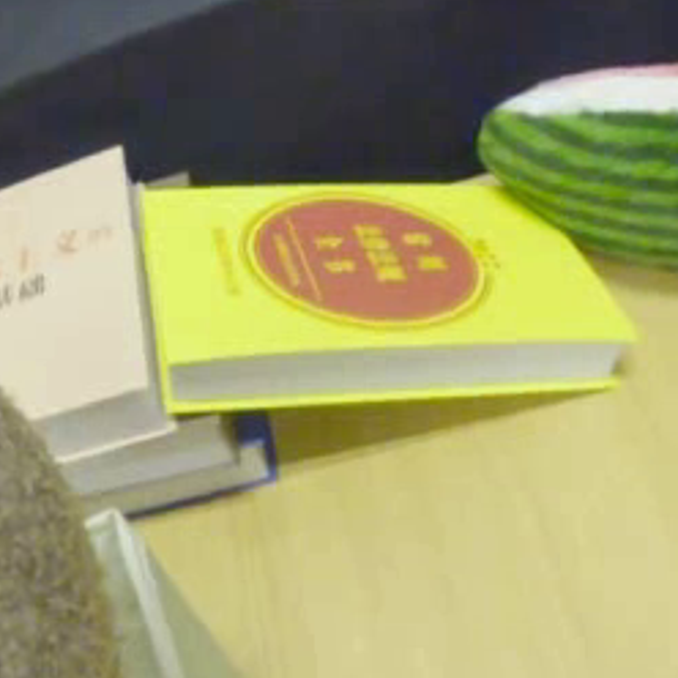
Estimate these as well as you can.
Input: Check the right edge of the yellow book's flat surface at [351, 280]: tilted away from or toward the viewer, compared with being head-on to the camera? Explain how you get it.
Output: Normal (right, down, forward): x=0.12, y=-0.77, z=-0.62
Result: away from the viewer
